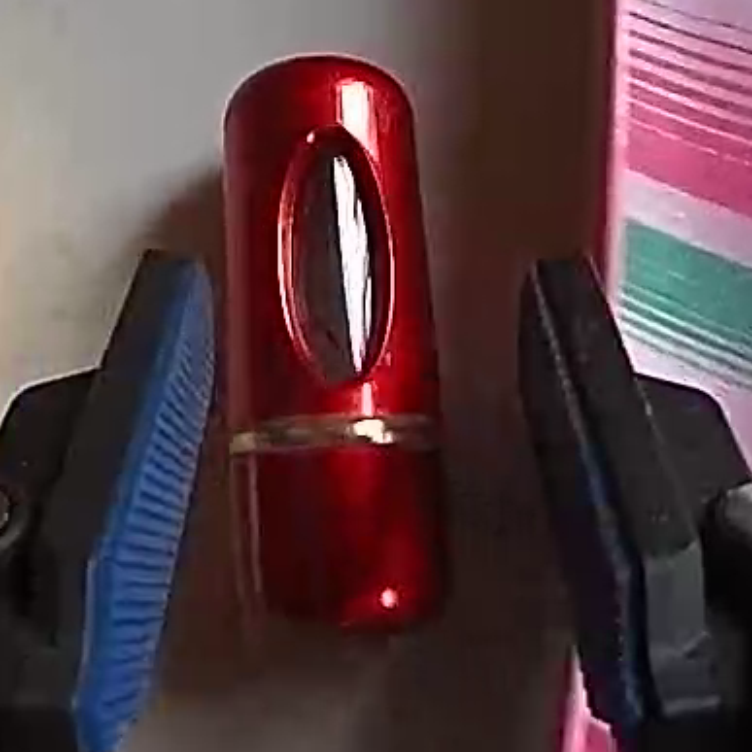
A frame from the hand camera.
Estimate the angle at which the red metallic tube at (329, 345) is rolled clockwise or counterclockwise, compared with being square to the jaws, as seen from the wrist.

5 deg counterclockwise

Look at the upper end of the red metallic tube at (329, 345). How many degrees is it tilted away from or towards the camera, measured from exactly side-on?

8 deg away

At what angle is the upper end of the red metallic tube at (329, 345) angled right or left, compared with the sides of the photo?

3 deg left

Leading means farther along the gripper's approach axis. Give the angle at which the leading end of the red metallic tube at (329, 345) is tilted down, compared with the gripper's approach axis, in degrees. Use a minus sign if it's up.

-49

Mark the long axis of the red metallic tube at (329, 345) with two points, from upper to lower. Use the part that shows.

(314, 56) and (347, 633)

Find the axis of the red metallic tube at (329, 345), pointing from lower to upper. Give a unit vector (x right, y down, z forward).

(-0.06, -0.99, 0.11)

